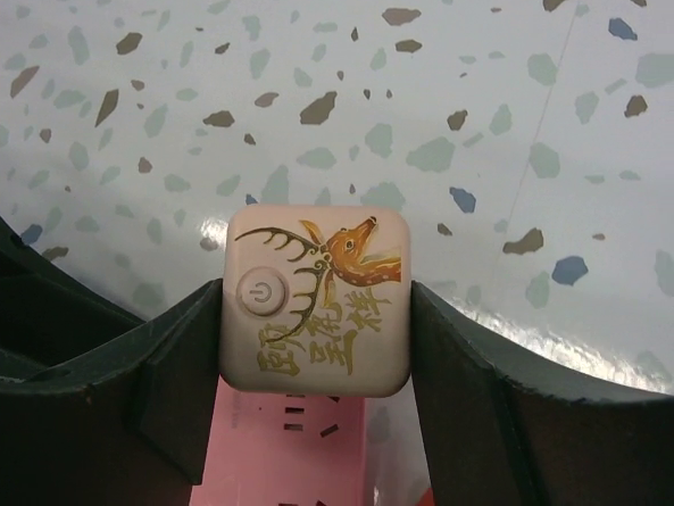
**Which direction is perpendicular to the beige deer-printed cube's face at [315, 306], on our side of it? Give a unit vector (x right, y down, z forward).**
[0.00, -0.20, -0.98]

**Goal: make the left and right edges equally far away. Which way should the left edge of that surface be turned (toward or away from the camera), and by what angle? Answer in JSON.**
{"turn": "toward", "degrees": 2}

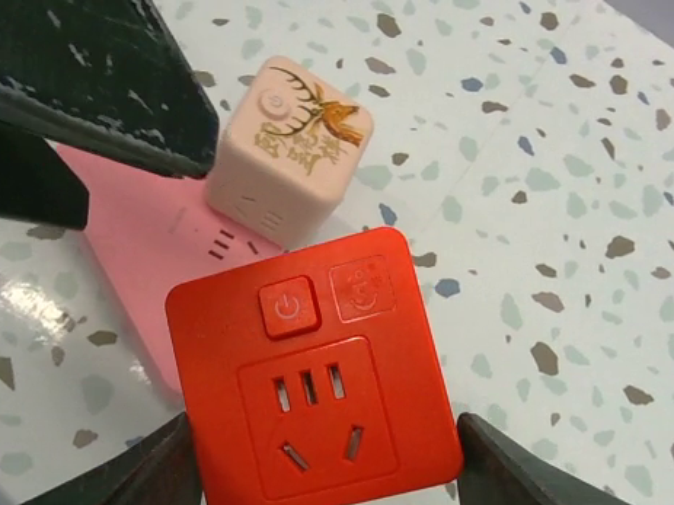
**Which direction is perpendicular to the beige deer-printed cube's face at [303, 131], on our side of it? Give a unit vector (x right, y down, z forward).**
[0.36, -0.37, -0.86]

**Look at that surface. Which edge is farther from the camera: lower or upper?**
upper

